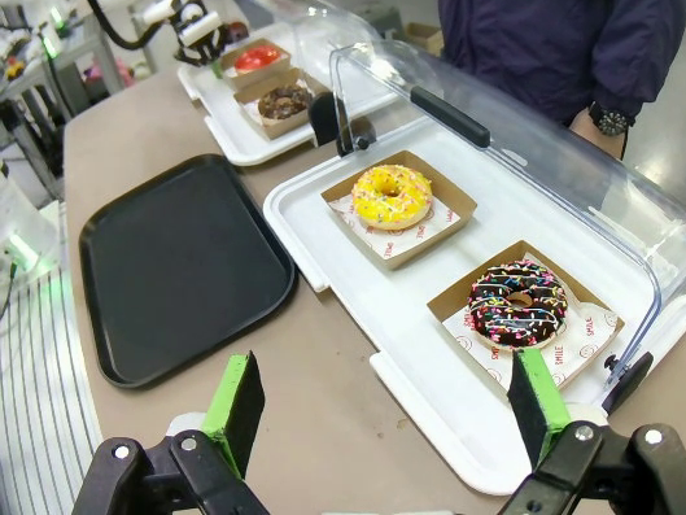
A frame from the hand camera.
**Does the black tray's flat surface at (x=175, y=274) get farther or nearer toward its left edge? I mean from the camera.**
farther

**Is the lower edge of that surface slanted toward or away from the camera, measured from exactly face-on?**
toward the camera

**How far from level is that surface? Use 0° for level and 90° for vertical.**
0°

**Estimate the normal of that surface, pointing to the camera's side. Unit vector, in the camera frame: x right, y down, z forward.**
[-0.21, -0.62, -0.76]

